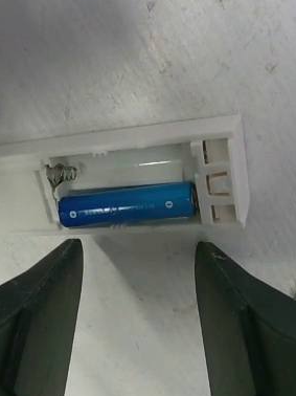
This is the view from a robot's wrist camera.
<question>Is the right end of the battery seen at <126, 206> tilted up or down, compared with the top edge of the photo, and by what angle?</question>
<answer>7° up</answer>
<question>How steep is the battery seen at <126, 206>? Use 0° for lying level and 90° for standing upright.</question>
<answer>5°</answer>
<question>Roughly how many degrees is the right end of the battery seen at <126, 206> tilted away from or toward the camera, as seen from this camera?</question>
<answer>18° toward</answer>
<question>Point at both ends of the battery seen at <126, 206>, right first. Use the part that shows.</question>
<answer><194, 198> and <58, 215></answer>
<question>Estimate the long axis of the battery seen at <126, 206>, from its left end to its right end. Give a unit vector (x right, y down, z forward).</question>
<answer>[0.96, -0.12, -0.25]</answer>
